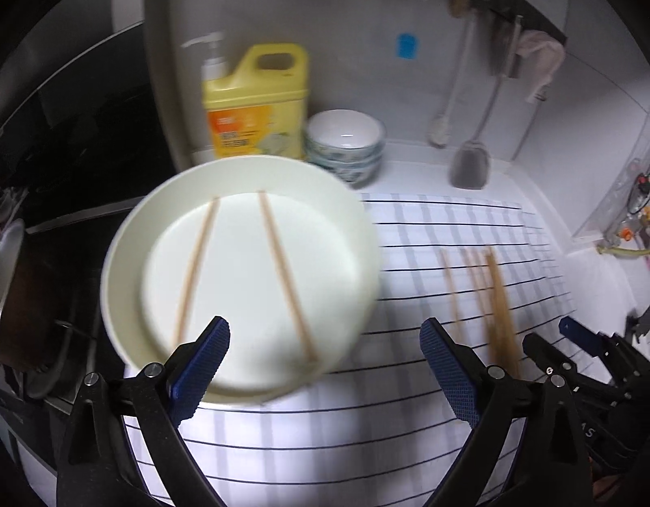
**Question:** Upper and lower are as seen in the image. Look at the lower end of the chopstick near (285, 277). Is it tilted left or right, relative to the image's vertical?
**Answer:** right

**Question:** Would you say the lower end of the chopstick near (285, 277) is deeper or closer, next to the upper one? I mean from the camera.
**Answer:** closer

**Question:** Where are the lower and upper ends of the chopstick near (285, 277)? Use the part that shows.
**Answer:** (313, 362) and (261, 190)

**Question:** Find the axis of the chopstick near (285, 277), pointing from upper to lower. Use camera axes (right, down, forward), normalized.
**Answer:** x=0.33, y=0.79, z=-0.51

